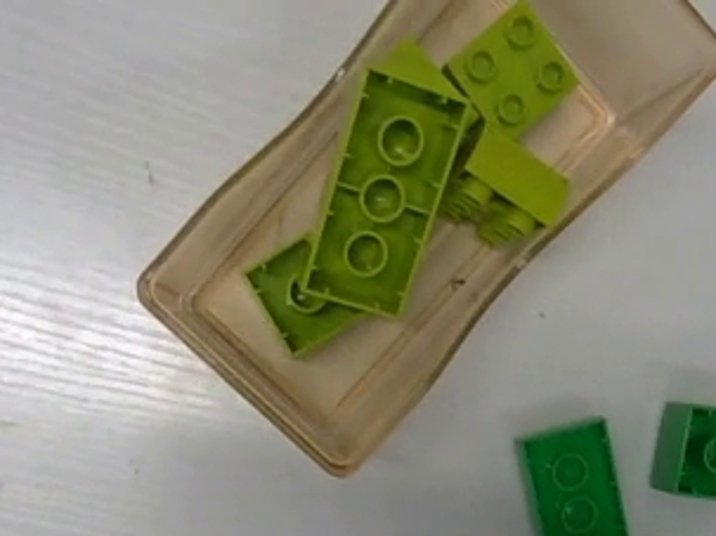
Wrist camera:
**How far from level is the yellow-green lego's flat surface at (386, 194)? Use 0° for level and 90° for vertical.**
19°

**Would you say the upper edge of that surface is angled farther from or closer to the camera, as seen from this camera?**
closer to the camera

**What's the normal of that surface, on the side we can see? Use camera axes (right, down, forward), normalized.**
(0.08, 0.23, -0.97)

